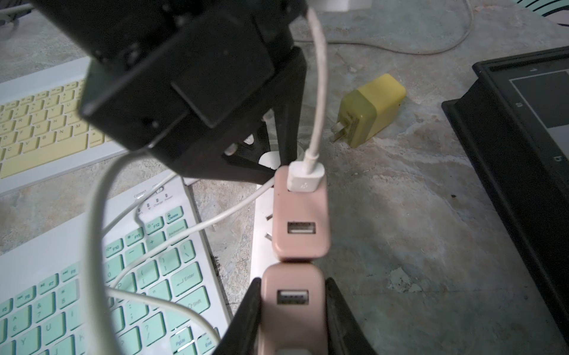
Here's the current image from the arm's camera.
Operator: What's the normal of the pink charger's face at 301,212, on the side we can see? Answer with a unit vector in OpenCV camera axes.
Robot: x=-0.02, y=-0.38, z=-0.93
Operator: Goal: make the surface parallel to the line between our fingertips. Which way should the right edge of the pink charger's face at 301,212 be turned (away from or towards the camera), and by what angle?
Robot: 0°
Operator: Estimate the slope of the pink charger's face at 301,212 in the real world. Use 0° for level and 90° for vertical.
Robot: 4°
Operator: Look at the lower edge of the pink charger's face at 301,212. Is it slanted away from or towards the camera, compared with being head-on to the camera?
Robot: towards
